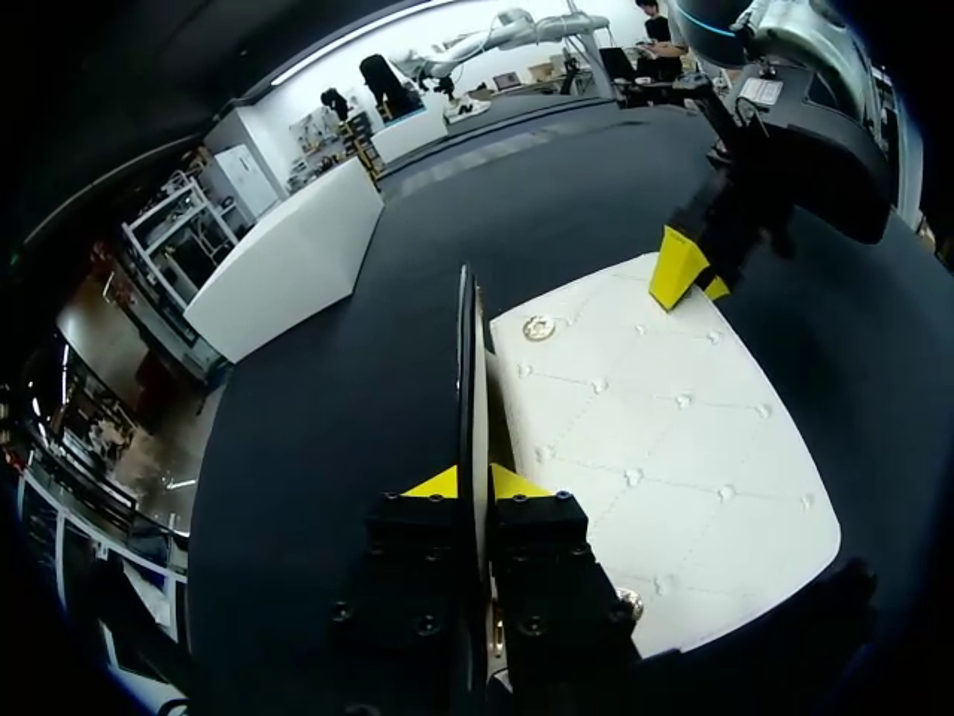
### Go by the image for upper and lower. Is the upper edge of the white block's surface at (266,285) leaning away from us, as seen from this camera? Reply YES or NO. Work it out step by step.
Normal (right, down, forward): x=0.13, y=0.70, z=-0.71
Result: NO

